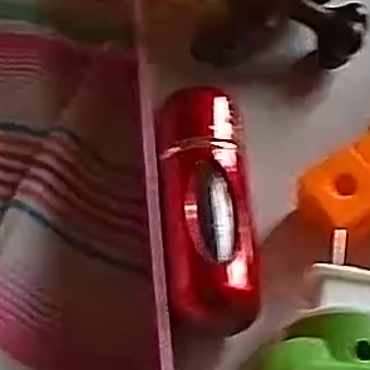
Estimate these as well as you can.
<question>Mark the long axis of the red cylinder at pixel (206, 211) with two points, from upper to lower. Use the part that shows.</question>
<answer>(197, 87) and (214, 335)</answer>
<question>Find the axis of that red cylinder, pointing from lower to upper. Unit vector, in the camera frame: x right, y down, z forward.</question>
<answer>(-0.05, -0.86, 0.51)</answer>
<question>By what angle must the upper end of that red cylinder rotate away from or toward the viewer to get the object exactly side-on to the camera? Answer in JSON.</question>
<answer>{"turn": "toward", "degrees": 30}</answer>
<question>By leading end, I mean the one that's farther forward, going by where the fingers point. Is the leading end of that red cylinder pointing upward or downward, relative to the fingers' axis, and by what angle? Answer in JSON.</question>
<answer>{"direction": "up", "degrees": 33}</answer>
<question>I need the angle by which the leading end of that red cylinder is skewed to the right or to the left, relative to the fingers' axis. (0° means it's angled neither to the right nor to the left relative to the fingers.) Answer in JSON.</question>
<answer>{"direction": "left", "degrees": 3}</answer>
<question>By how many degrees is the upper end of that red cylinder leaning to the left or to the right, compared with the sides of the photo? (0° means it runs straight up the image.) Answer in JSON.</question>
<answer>{"direction": "left", "degrees": 4}</answer>
